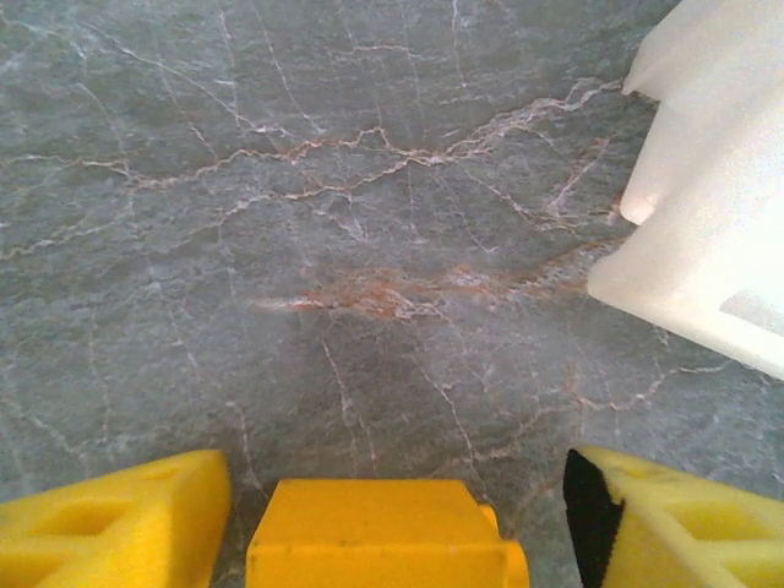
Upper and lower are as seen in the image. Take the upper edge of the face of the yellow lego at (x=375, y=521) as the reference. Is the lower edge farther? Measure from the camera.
no
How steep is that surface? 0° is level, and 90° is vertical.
89°
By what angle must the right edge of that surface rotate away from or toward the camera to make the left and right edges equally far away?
turn it toward the camera by 3°
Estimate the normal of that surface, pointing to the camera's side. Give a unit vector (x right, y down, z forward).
(0.02, -1.00, 0.09)
